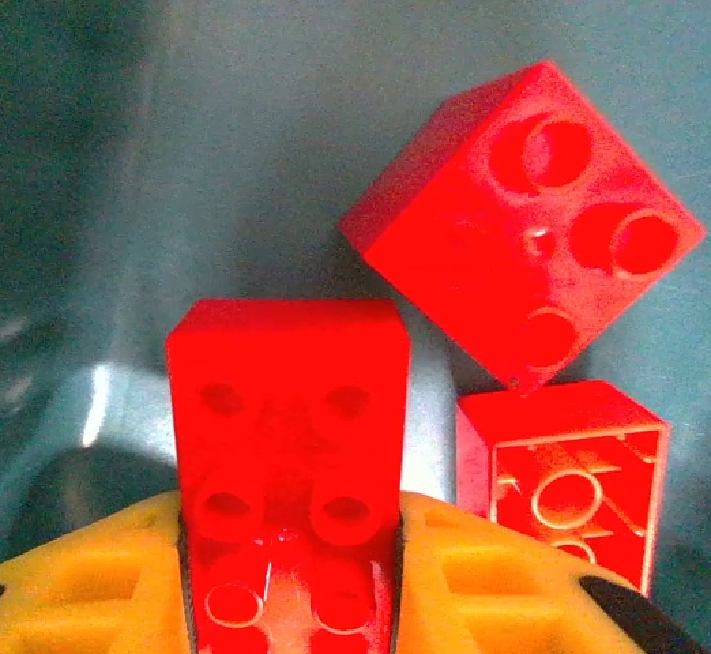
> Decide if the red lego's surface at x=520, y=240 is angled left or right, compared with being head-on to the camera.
Right
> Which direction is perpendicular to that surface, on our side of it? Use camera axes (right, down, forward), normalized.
x=0.10, y=0.27, z=-0.96
